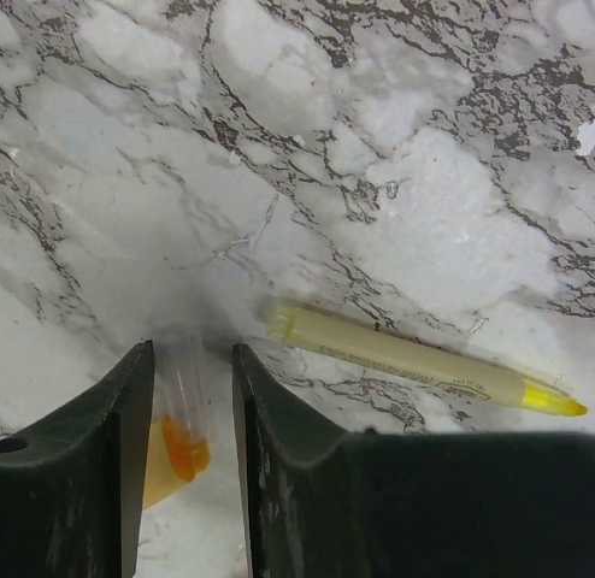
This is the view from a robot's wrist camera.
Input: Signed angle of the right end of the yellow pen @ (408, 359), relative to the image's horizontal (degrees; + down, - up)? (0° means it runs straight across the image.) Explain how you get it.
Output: Ends: right (586, 413); left (268, 316)
Result: 17
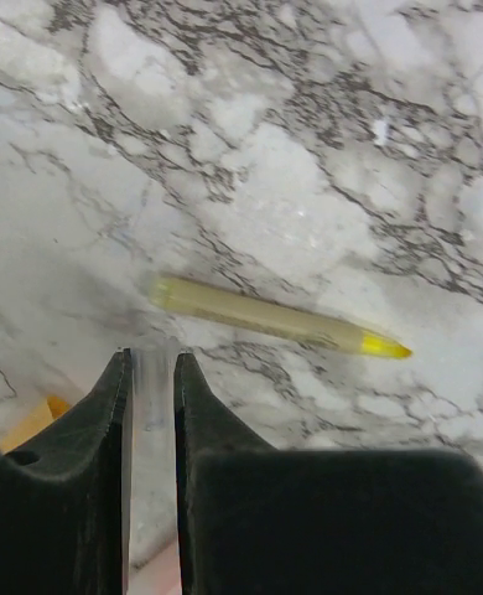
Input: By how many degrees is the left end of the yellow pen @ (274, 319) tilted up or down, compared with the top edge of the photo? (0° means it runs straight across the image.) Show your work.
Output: Ends: left (150, 287); right (409, 354)
Result: Up by 14 deg.
